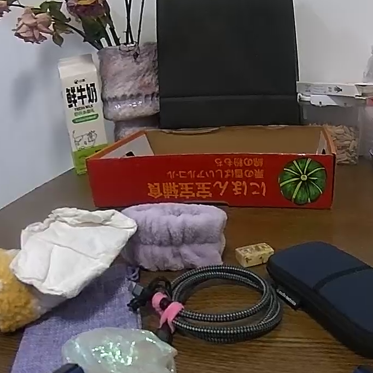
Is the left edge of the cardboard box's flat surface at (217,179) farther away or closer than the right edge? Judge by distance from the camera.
farther away

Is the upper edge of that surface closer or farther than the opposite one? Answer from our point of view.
closer

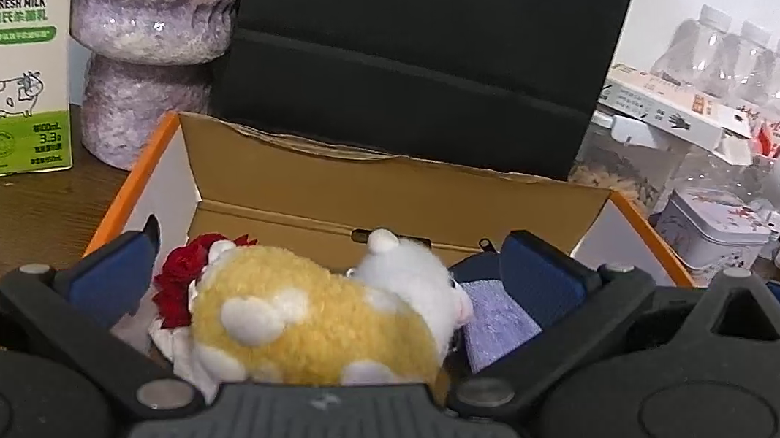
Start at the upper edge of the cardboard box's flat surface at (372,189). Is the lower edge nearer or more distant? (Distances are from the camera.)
more distant

